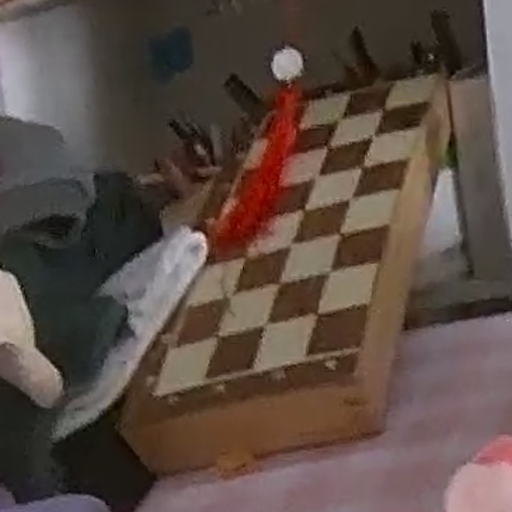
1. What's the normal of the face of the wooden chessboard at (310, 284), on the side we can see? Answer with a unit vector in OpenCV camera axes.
[-0.39, -0.73, -0.56]
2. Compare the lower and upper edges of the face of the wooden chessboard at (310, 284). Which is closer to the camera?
lower
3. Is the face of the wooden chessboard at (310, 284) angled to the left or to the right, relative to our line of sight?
left
